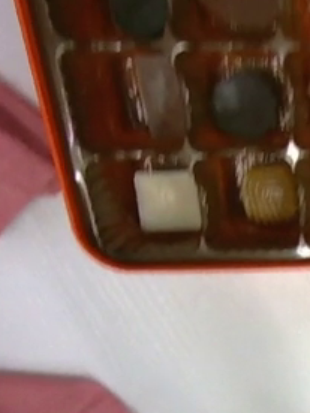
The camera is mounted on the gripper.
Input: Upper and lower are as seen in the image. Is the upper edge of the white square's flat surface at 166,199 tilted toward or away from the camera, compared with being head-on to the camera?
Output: toward
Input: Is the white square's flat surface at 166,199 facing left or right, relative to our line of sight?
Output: left
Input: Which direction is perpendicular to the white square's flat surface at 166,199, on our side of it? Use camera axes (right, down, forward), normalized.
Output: (-0.21, 0.17, -0.96)
